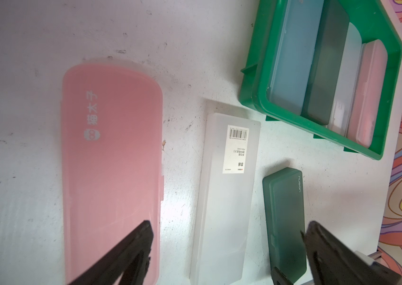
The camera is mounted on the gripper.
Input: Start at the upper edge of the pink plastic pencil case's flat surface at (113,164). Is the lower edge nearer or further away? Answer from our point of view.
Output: Further away
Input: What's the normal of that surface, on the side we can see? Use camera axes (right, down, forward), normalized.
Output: [0.39, 0.16, -0.91]
